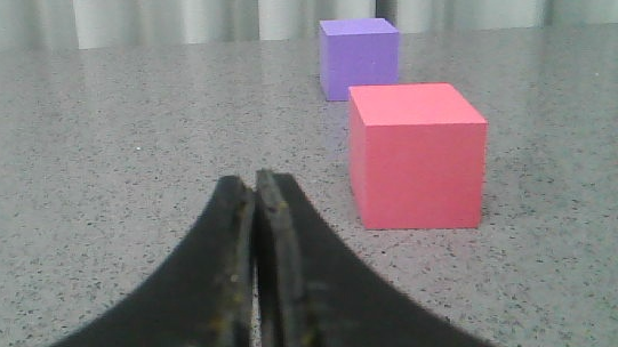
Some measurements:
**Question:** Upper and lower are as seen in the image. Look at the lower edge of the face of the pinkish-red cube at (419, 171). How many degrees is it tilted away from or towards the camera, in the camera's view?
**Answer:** away from the camera by 28°

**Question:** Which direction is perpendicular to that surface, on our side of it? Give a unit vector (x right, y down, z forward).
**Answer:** (0.04, 0.47, -0.88)

